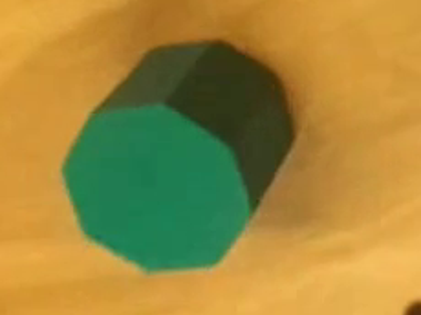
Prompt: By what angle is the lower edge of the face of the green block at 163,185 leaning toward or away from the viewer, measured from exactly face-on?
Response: Away by 28 degrees

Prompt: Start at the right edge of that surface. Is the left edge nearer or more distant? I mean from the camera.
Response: More distant

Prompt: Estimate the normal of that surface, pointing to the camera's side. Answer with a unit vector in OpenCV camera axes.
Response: x=-0.27, y=0.44, z=-0.86

